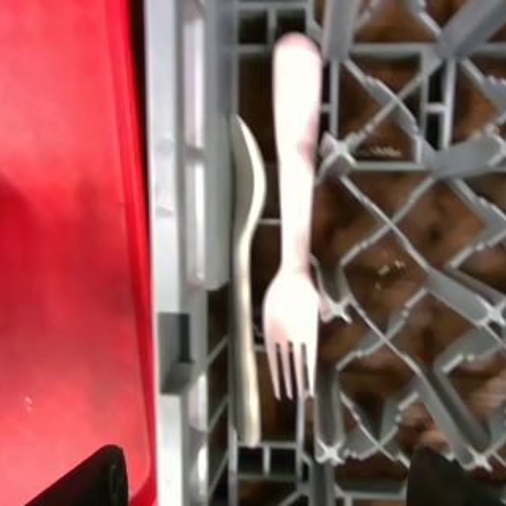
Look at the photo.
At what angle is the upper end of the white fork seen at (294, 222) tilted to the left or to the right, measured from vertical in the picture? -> Right by 2 degrees
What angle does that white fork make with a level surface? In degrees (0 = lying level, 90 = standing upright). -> 5 degrees
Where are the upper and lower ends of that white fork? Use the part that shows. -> (300, 33) and (289, 398)
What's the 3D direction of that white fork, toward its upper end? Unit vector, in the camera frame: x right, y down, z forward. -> x=0.02, y=-1.00, z=-0.01
